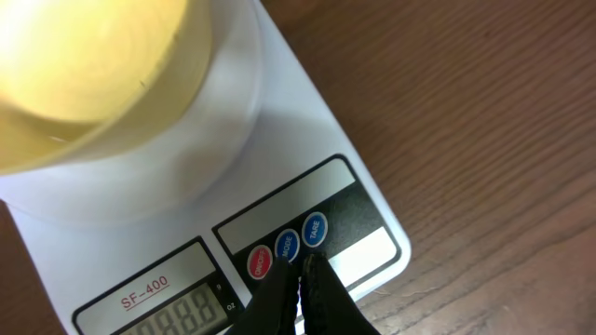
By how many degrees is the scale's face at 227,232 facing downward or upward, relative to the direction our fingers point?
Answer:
29° upward
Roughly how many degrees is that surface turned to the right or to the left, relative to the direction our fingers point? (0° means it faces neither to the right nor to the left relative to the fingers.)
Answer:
0°
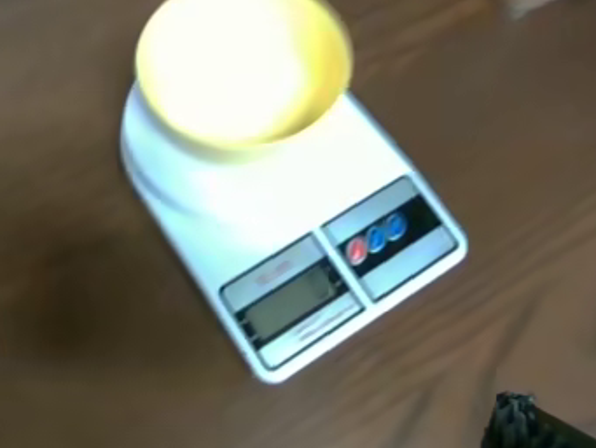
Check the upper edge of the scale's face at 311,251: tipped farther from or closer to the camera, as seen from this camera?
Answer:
farther from the camera
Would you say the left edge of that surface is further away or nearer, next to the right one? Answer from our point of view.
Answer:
nearer
